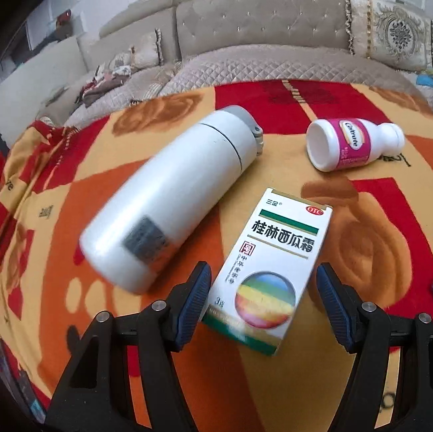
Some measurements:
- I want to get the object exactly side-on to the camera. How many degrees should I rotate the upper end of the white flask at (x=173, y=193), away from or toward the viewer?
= Turn it 19 degrees toward the viewer.
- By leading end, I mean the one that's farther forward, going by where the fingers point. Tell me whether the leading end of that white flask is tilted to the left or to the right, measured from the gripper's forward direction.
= Right.
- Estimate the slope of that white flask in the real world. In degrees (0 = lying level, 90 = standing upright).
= 1 degree.
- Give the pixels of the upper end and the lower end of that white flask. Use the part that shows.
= (x=254, y=119) and (x=104, y=277)
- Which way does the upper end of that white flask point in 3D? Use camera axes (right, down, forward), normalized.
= (0.62, -0.73, 0.30)
